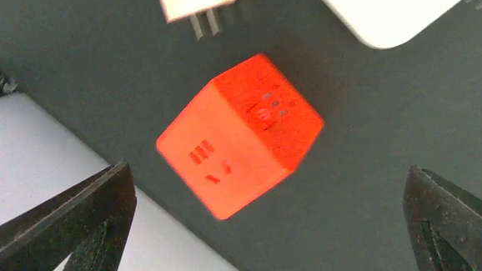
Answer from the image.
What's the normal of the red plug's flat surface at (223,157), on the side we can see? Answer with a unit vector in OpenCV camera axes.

[-0.44, 0.43, -0.79]

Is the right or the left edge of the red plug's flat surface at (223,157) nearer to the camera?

right

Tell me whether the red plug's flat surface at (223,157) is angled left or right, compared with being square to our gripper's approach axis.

left

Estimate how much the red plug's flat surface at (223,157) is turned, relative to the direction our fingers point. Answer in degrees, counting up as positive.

9

